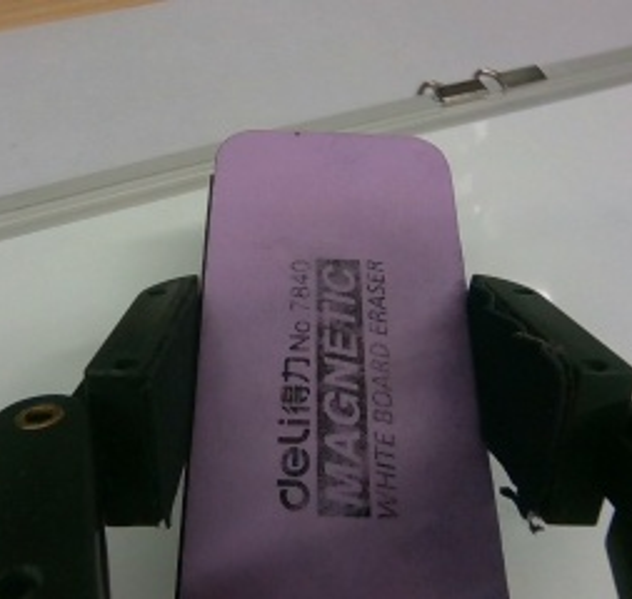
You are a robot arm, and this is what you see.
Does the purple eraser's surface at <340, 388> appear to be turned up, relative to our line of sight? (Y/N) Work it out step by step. Normal (right, down, forward): [0.10, -0.42, -0.90]
Result: Y
